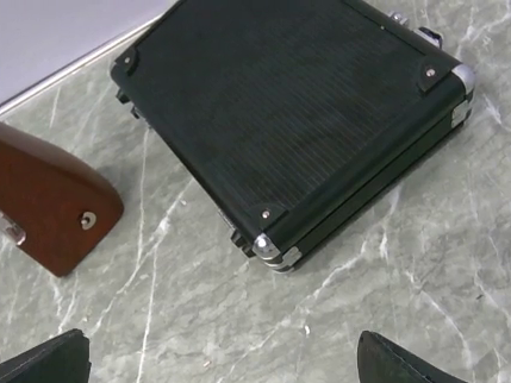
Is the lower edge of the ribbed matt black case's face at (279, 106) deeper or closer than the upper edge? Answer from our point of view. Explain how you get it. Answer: Normal (right, down, forward): [-0.35, -0.47, -0.81]
Result: closer
